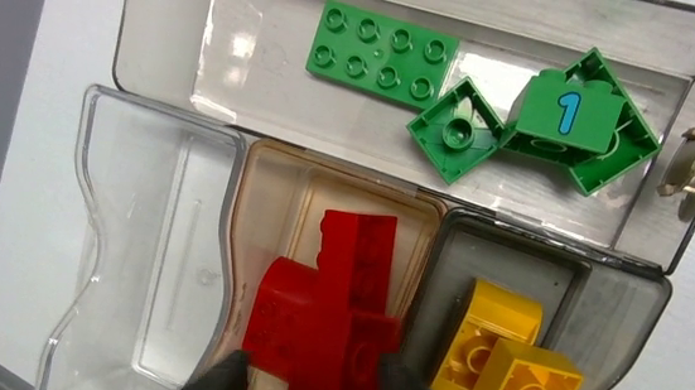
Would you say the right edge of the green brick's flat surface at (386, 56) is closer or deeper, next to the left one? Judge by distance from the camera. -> Closer
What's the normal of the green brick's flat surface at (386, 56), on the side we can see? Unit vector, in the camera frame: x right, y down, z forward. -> [-0.24, 0.00, -0.97]
